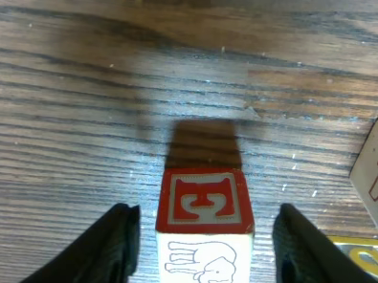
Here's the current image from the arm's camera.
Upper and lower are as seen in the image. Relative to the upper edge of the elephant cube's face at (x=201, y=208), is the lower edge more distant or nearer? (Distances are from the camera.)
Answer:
Nearer.
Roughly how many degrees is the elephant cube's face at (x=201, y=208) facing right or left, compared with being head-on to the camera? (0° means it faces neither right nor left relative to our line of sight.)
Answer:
3° left.
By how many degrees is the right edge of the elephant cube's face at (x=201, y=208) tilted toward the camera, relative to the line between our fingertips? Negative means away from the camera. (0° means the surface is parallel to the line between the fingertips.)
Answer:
3
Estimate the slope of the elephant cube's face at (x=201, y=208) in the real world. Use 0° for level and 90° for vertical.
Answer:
89°.
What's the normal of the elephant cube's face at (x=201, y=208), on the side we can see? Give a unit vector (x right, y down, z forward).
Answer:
x=-0.06, y=-0.83, z=-0.55
